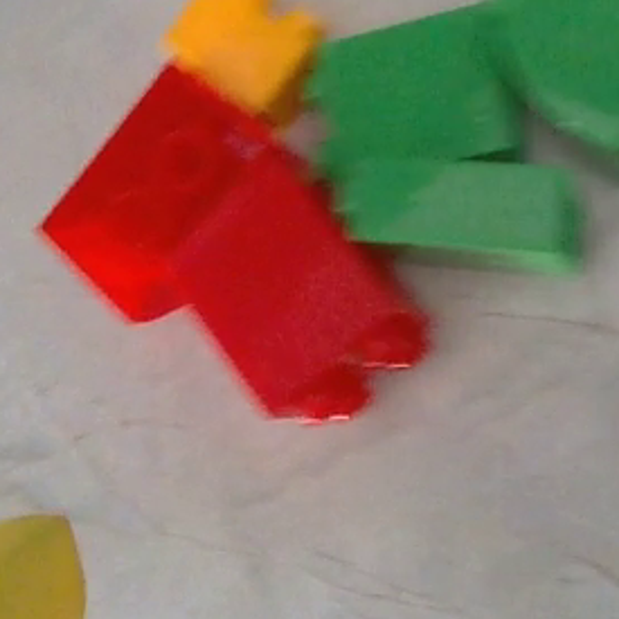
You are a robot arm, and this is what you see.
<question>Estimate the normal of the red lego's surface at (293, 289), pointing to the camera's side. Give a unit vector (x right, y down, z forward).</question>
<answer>(-0.36, -0.06, -0.93)</answer>
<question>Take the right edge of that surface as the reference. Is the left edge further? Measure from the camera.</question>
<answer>yes</answer>
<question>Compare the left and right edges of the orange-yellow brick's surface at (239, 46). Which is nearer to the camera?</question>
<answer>the right edge</answer>
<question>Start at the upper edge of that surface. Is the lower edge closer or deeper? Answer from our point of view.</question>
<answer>closer</answer>
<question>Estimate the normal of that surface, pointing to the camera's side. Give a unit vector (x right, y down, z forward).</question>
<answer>(-0.35, -0.14, -0.93)</answer>
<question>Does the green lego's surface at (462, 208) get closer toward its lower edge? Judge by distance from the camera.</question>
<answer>yes</answer>
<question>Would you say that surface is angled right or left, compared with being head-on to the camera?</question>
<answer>left</answer>
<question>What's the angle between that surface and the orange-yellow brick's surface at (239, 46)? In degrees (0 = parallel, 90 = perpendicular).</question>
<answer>3°</answer>
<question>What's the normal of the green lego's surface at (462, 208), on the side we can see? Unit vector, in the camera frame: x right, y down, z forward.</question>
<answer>(-0.38, -0.09, -0.92)</answer>
